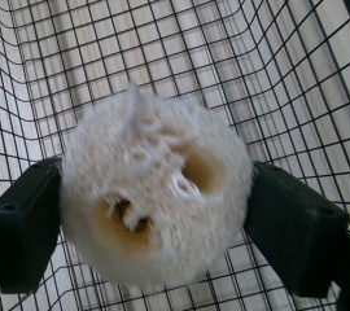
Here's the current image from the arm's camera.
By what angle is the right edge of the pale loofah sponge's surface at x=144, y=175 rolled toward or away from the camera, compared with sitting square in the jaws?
0°
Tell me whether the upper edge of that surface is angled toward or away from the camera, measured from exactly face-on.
toward
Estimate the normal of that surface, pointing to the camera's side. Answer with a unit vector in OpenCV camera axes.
[0.19, 0.14, -0.97]
